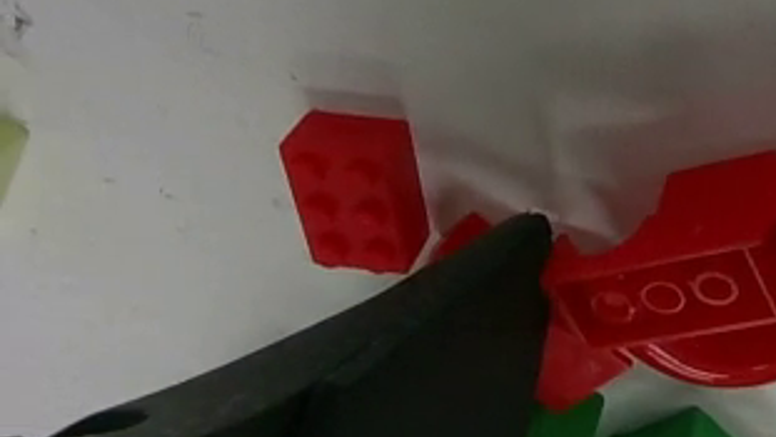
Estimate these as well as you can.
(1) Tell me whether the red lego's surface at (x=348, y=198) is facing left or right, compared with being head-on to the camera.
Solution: Left
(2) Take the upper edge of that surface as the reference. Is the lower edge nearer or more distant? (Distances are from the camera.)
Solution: More distant
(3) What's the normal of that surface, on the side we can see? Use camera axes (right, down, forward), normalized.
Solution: (-0.37, 0.57, -0.74)
